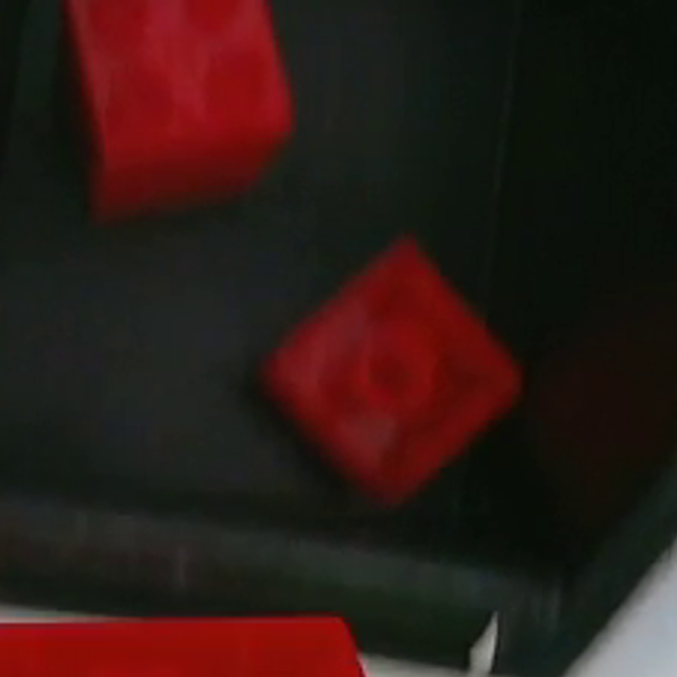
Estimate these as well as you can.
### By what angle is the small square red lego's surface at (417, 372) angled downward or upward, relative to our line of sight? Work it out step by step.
Normal (right, down, forward): (0.14, 0.04, -0.99)
Result: 4 degrees down

